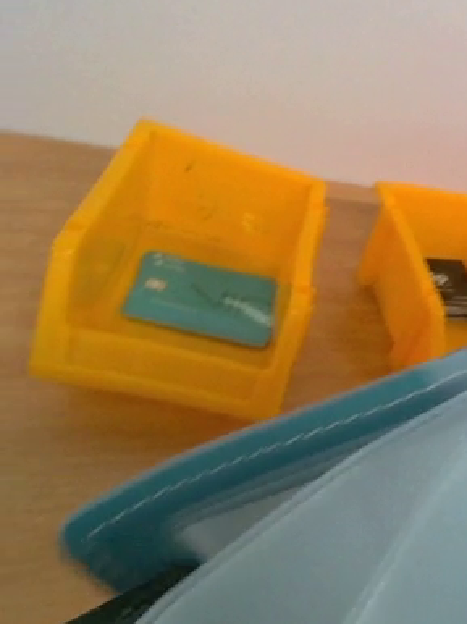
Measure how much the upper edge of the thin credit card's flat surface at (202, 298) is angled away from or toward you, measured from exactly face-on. Away by 48 degrees
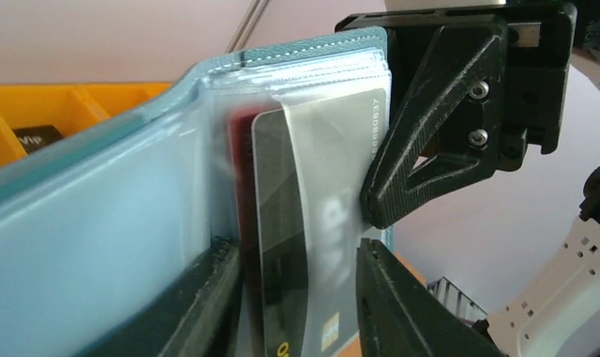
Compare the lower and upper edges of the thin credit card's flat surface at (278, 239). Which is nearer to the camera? Upper
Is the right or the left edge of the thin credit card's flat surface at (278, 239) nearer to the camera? Left
